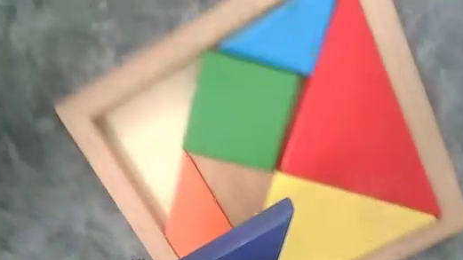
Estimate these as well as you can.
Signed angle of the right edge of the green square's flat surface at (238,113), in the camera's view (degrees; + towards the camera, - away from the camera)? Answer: -5
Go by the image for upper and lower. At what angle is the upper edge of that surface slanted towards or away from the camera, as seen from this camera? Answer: towards by 3°
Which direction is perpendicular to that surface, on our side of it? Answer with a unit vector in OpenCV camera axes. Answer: (0.07, 0.08, -0.99)
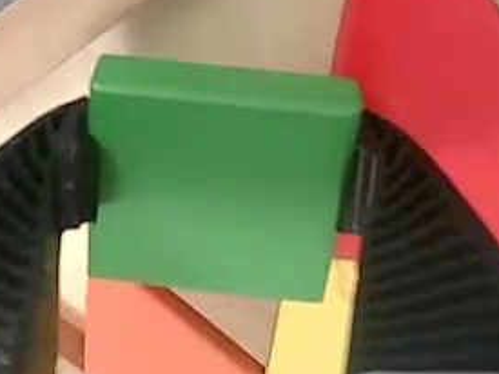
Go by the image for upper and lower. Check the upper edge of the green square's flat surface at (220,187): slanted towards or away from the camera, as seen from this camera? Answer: towards
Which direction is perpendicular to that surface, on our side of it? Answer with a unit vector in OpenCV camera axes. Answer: (-0.01, 0.61, -0.79)
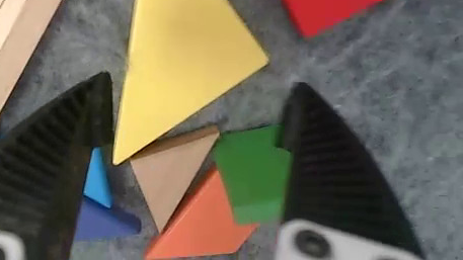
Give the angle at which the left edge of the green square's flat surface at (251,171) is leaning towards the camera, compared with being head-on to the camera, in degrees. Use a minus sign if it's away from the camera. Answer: -5
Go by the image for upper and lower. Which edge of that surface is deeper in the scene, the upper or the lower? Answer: upper
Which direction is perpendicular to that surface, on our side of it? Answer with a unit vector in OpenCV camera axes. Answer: (-0.10, -0.58, -0.81)
